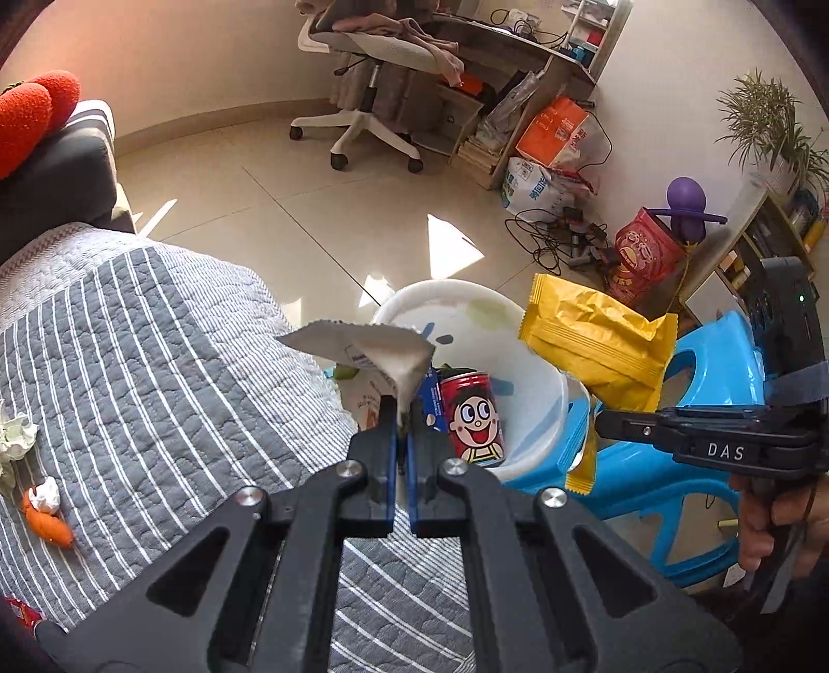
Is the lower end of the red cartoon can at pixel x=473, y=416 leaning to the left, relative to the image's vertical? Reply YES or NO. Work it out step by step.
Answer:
Ends: lower x=487, y=468; upper x=459, y=365
Result: NO
